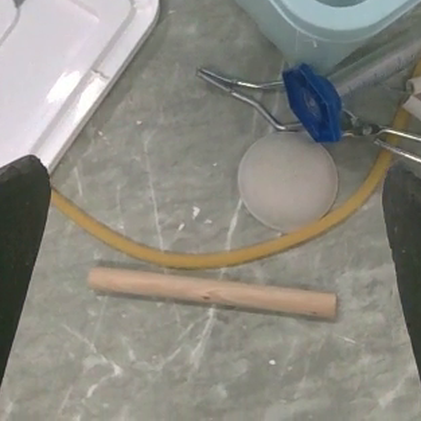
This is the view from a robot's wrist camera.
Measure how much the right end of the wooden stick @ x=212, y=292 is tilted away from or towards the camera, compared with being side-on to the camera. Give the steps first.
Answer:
Ends: right x=336, y=306; left x=88, y=277
Axis, left to right (right, down, forward): x=0.99, y=0.11, z=-0.09
Result: 4° towards the camera
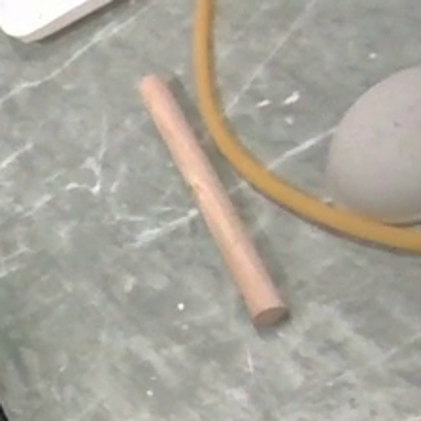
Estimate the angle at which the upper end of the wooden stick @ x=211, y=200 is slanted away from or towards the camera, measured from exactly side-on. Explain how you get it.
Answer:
Ends: upper x=148, y=75; lower x=273, y=324
Axis, lower to upper (right, down, forward): x=-0.39, y=-0.75, z=0.53
Result: 34° away from the camera
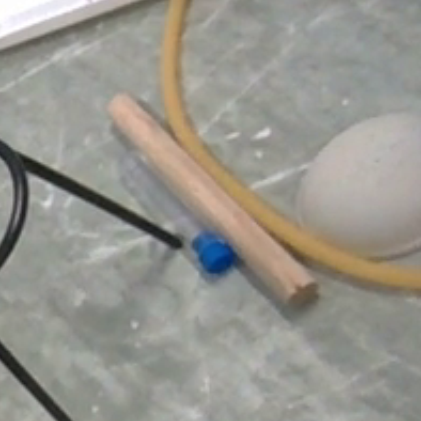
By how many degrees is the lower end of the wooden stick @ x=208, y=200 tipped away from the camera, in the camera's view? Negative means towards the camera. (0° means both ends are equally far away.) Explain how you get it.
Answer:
Ends: lower x=309, y=302; upper x=110, y=101
Axis, upper to lower (right, down, forward): x=0.56, y=0.61, z=-0.56
Result: -35
